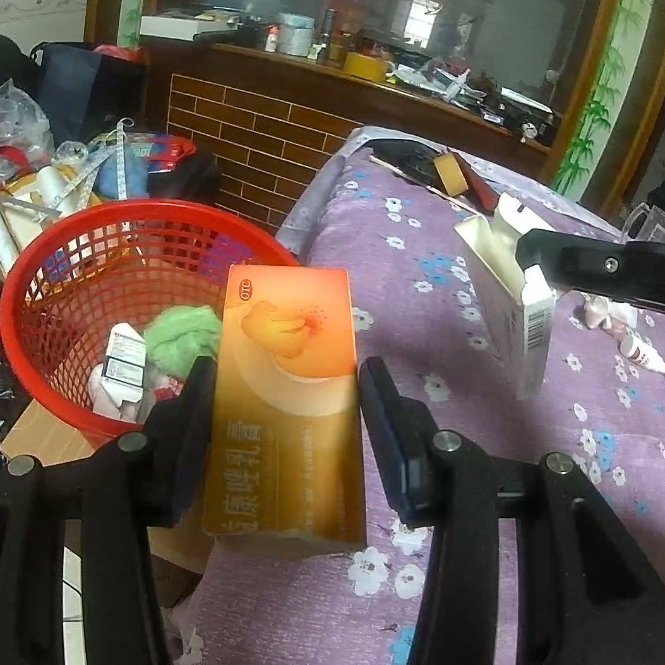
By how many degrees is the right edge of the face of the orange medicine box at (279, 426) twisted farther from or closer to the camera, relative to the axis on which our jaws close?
6 deg farther.
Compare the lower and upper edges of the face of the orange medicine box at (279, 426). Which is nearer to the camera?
Lower.
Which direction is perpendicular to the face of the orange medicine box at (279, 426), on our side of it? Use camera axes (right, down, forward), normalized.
[0.20, -0.53, -0.82]
